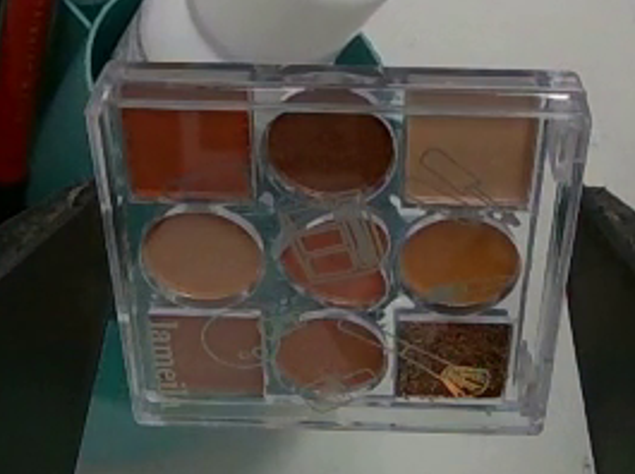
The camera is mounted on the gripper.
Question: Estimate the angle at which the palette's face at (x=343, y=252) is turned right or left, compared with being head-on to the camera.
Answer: 2° left

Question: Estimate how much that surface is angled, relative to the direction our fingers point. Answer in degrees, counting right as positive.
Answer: 1

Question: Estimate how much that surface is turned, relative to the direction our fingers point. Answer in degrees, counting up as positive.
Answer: 23

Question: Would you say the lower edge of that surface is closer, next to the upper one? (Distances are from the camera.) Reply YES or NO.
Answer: NO

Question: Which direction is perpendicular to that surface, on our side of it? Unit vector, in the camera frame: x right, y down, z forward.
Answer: (-0.05, 0.59, -0.81)

